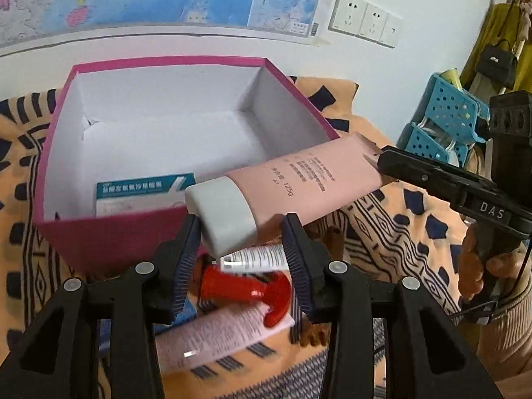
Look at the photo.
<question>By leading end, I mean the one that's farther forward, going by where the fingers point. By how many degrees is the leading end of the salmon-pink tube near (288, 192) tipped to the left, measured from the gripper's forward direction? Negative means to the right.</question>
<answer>-59</answer>
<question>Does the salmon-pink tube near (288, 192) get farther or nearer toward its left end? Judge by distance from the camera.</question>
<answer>nearer</answer>
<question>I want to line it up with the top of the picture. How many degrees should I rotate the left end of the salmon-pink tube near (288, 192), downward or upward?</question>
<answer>turn it 22 degrees upward</answer>
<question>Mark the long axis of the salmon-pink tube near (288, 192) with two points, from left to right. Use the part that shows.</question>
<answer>(194, 228) and (380, 151)</answer>
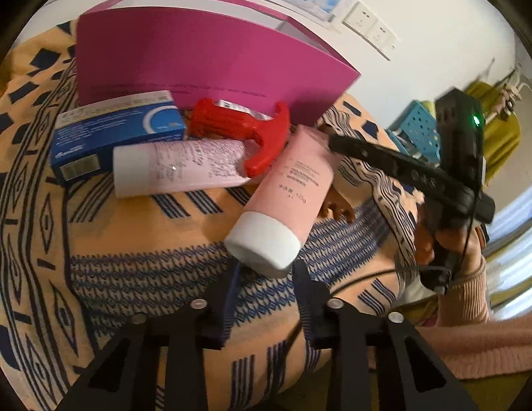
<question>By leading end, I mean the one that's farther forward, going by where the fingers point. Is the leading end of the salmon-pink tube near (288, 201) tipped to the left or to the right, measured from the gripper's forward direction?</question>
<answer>to the right</answer>
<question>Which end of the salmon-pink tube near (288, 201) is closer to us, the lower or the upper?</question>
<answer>the lower end</answer>
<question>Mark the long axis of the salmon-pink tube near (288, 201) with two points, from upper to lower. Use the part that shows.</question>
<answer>(322, 133) and (252, 269)</answer>
